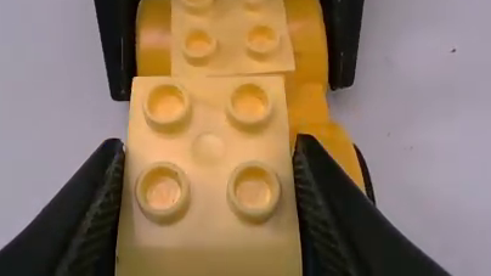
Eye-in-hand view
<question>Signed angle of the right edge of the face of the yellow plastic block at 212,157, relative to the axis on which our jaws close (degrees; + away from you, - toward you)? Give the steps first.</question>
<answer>Normal (right, down, forward): [0.03, -0.34, -0.94]
Line between the fingertips: [1.00, -0.02, 0.06]
Result: -1</answer>
